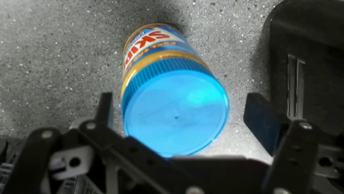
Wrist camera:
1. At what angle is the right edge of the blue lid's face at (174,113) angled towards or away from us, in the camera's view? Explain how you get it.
Normal (right, down, forward): [0.22, 0.47, -0.86]
Result: 15° away from us
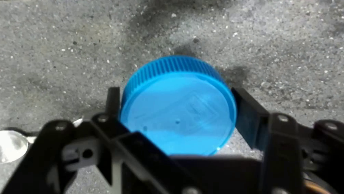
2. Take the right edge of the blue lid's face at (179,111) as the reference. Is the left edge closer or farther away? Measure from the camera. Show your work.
Normal (right, down, forward): [0.10, 0.44, -0.89]
Result: closer
